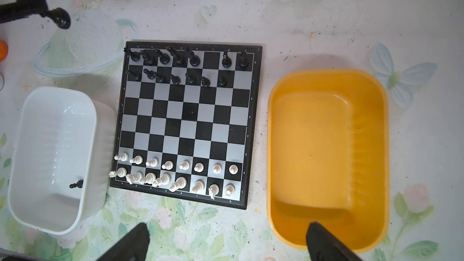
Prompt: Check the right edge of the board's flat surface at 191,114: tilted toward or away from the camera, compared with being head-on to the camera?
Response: Toward

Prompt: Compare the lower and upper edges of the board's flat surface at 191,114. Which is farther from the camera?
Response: The upper edge

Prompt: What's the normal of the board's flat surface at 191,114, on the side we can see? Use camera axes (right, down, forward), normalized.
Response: [-0.11, -0.08, -0.99]

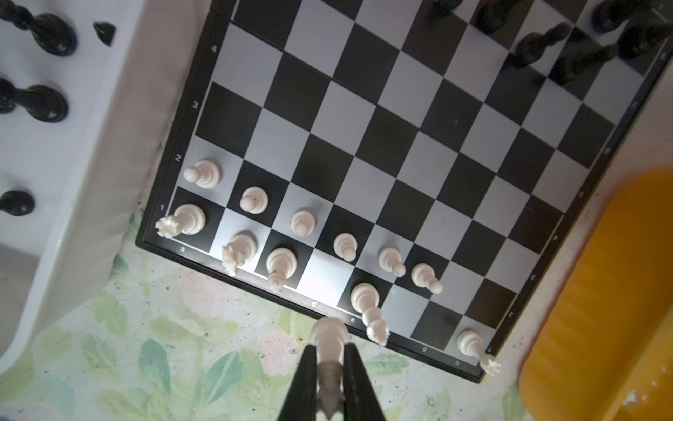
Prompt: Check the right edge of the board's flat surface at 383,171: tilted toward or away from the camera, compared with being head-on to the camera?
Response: Away

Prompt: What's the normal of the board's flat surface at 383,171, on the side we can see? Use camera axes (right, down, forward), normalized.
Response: [0.10, 0.15, -0.98]

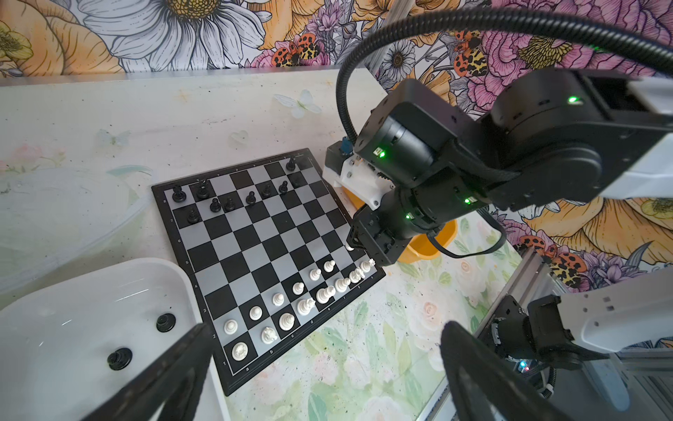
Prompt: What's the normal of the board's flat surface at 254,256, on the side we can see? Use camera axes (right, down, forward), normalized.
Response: [0.37, -0.48, -0.79]

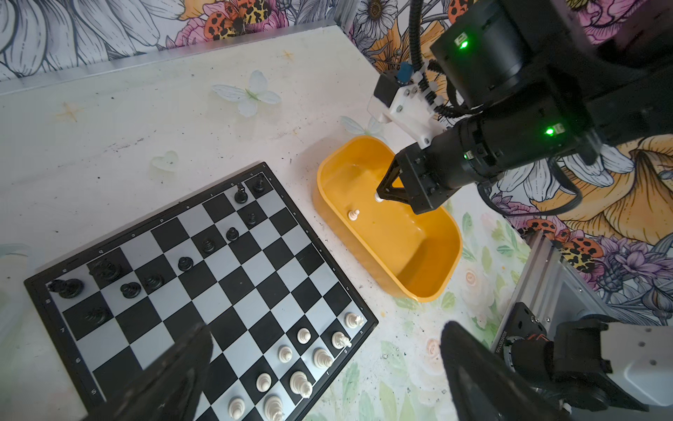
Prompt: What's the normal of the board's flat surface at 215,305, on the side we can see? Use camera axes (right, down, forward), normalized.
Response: [0.35, -0.39, -0.85]

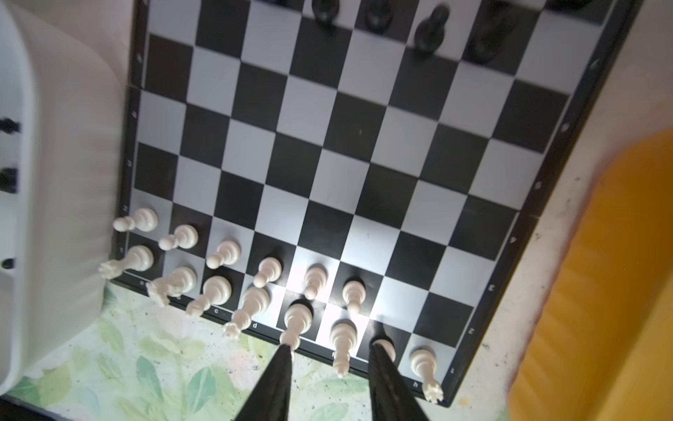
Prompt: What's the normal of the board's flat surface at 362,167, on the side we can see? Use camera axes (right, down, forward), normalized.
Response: [-0.09, 0.15, -0.99]

